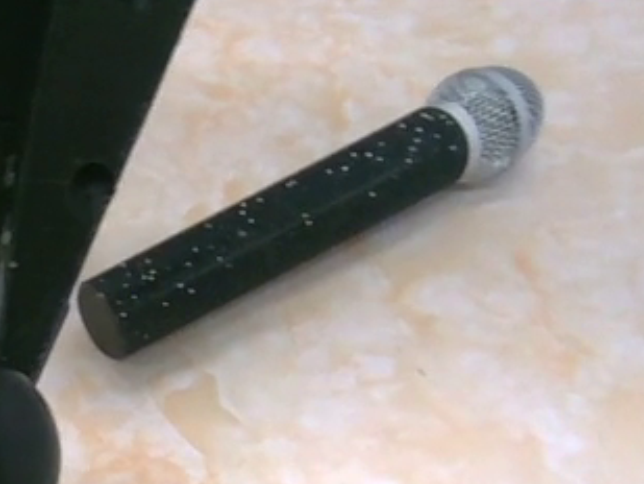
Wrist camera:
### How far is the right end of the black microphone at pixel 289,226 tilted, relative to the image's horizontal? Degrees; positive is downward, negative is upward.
-28

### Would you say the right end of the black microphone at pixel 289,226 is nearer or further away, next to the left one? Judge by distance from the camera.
Further away.

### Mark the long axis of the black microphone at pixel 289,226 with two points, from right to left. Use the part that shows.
539,92 and 89,333

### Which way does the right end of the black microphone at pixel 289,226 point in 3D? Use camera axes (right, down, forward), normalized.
(0.73, -0.39, 0.56)

